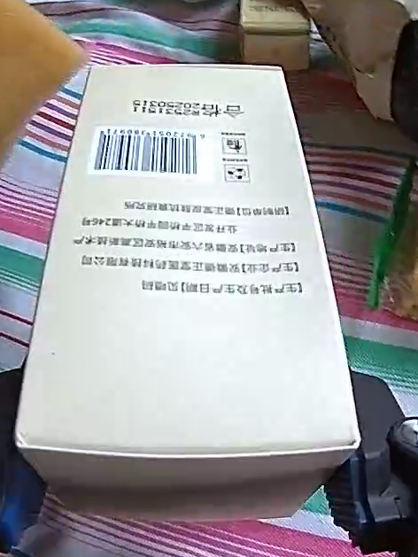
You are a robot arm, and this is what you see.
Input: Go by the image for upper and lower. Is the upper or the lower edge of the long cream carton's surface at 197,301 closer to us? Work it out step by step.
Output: Normal (right, down, forward): [0.05, -0.58, -0.82]
Result: The lower edge
